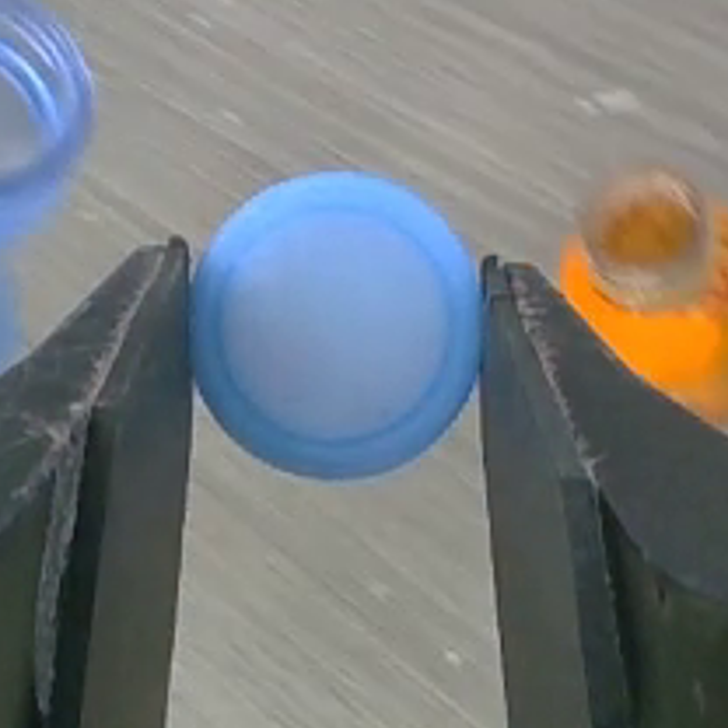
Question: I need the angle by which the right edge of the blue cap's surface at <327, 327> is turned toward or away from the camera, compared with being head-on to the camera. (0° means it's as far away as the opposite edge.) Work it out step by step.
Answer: Normal (right, down, forward): x=0.03, y=0.01, z=-1.00
Result: 0°

